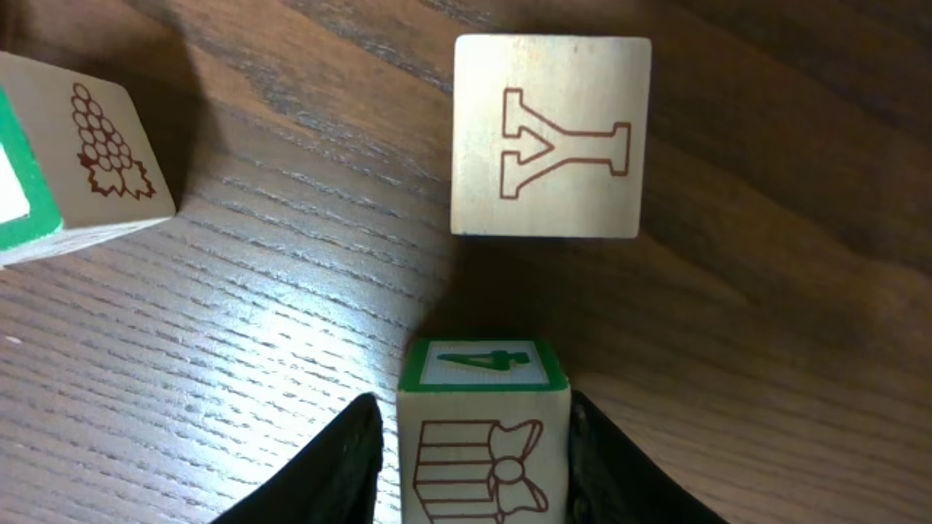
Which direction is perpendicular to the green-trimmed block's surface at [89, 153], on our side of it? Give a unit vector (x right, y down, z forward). x=0.95, y=-0.31, z=-0.06
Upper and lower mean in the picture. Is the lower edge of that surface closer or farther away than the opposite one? Closer.
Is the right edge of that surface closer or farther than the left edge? Farther.
